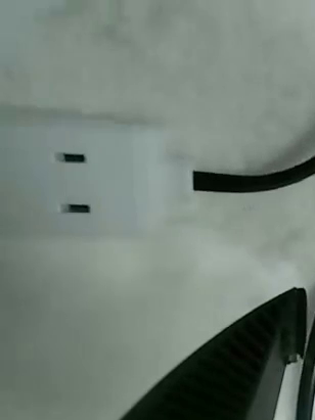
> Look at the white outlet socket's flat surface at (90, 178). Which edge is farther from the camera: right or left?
Left
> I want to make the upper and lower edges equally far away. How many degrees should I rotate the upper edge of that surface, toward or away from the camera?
Turn it away from the camera by 6°
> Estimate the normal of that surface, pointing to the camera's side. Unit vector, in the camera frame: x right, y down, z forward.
x=-0.29, y=0.15, z=-0.94
